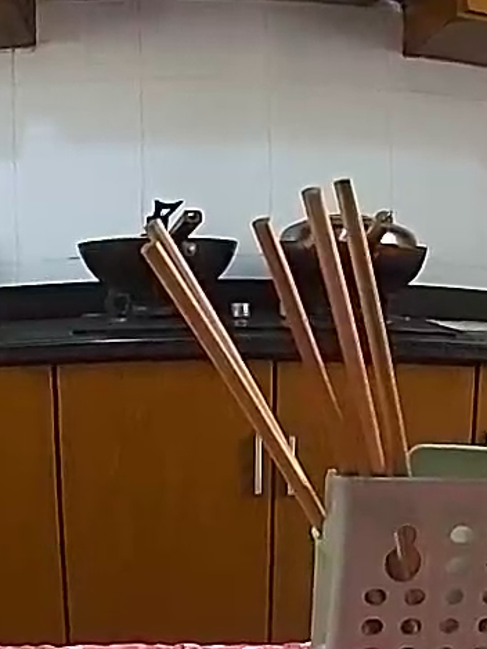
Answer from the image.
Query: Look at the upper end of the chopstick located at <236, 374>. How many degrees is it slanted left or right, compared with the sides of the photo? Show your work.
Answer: Ends: upper <145, 228>; lower <322, 524>
Result: 31° left
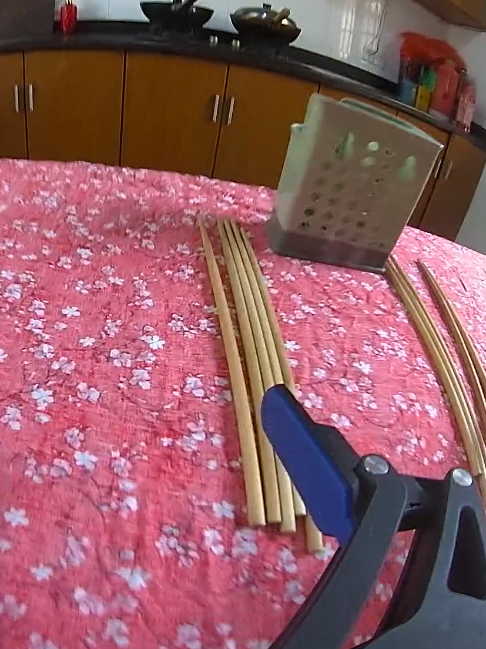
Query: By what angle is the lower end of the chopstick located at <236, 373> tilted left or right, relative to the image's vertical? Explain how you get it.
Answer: Ends: lower <257, 526>; upper <200, 220>
Result: 11° right
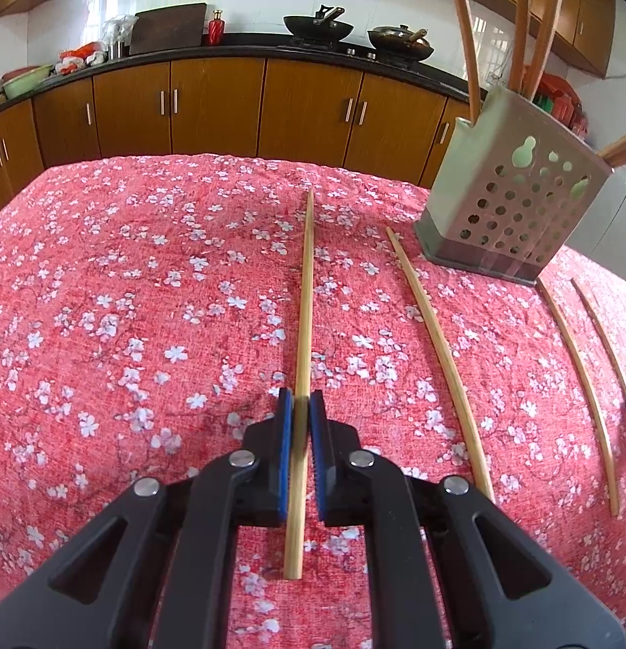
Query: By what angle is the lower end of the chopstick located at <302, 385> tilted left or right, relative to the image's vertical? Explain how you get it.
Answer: Ends: lower <292, 580>; upper <310, 188>
Result: 3° left
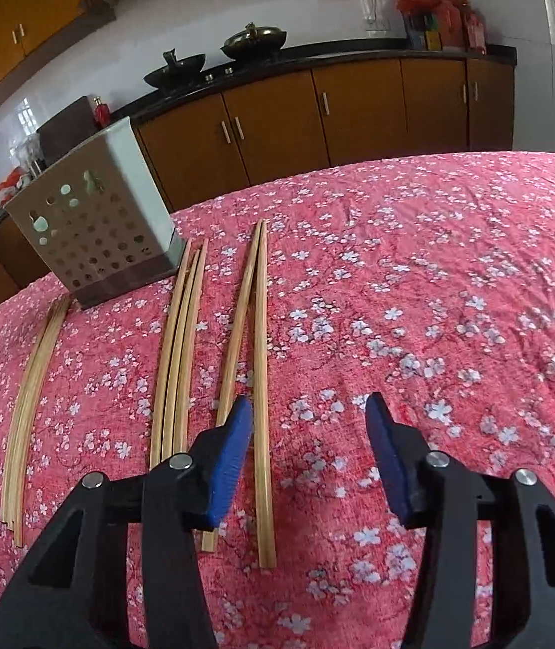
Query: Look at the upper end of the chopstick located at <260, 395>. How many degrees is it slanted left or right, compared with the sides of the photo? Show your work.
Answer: Ends: upper <263, 220>; lower <269, 568>
Result: 1° left
